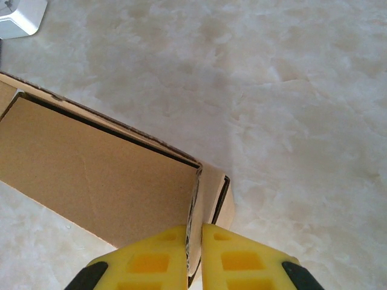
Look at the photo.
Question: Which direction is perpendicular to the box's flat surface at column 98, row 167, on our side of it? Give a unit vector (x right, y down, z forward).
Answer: (-0.16, -0.33, -0.93)

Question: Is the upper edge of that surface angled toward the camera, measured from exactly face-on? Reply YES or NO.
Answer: NO

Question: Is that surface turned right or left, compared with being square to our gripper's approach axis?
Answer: left

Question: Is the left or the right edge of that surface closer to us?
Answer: right

